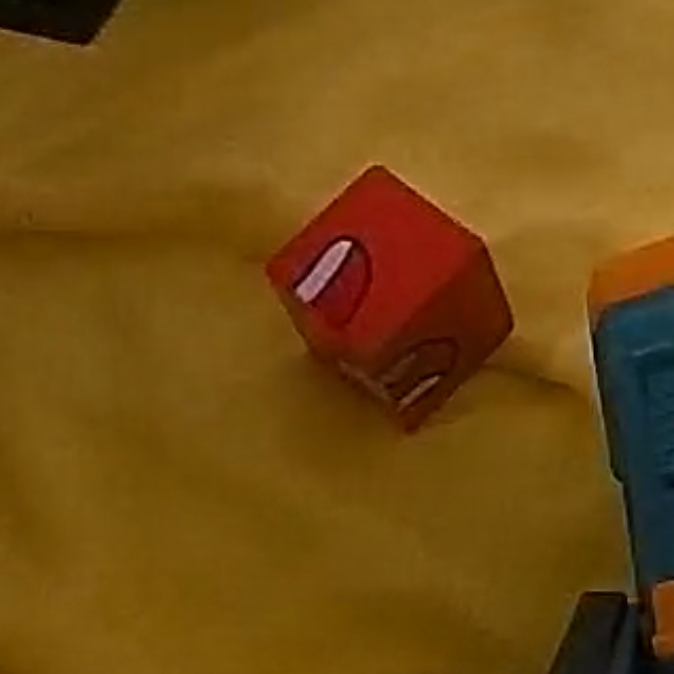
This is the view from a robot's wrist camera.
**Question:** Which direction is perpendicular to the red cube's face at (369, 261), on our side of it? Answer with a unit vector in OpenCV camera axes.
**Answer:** (-0.29, -0.49, -0.82)

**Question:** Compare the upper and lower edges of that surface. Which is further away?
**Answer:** upper

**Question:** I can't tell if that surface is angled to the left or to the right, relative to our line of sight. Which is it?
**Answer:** left

